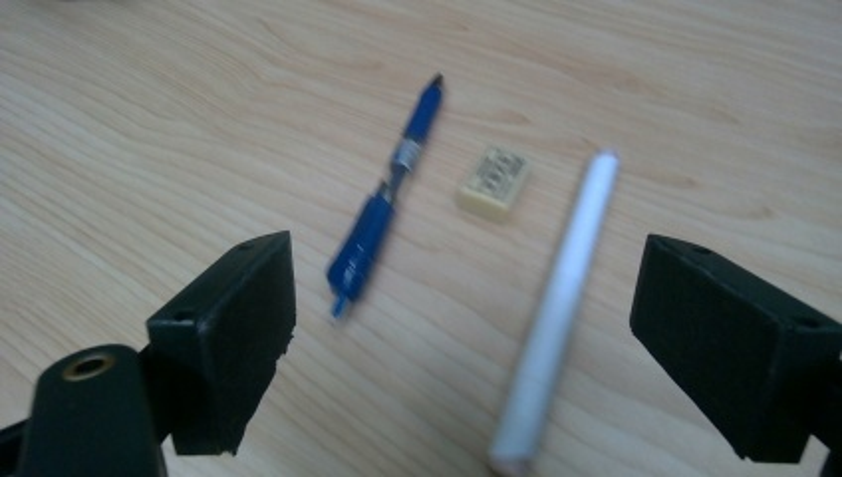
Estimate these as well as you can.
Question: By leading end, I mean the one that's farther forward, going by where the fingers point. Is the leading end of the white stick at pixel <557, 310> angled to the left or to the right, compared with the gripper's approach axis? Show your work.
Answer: Ends: upper <607, 151>; lower <504, 475>
Axis, lower to upper (right, down, forward): (0.43, -0.73, 0.54)
Fingers: (-0.01, -0.31, 0.95)
Result: right

